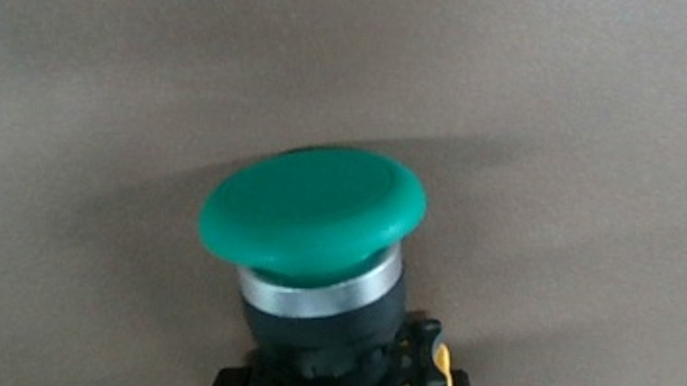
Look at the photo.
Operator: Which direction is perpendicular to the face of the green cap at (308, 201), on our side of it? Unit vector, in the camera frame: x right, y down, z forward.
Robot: (-0.08, -0.83, -0.54)
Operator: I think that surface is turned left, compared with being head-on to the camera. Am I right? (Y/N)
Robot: Y
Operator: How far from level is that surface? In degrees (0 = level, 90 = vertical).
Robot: 78 degrees
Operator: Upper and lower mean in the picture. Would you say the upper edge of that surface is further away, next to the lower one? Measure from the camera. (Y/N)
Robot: Y
